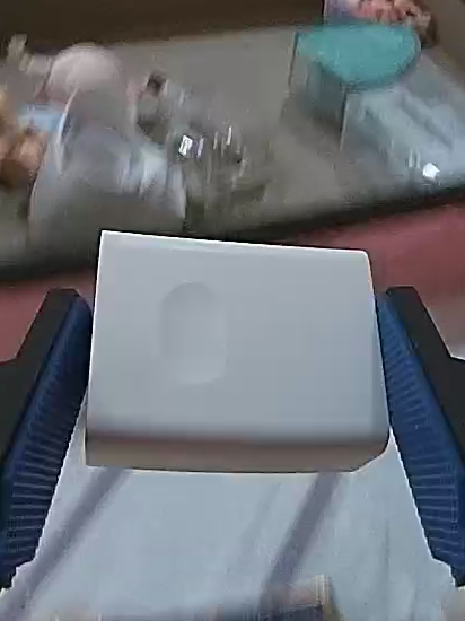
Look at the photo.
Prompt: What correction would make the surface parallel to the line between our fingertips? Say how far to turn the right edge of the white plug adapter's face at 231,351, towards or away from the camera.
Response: Turn it 6° towards the camera.

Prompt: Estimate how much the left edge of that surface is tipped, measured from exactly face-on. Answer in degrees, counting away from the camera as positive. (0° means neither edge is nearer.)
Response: -7

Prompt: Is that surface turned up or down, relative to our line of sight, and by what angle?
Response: 21° up.

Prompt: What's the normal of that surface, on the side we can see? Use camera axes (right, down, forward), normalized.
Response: x=0.12, y=-0.41, z=-0.91

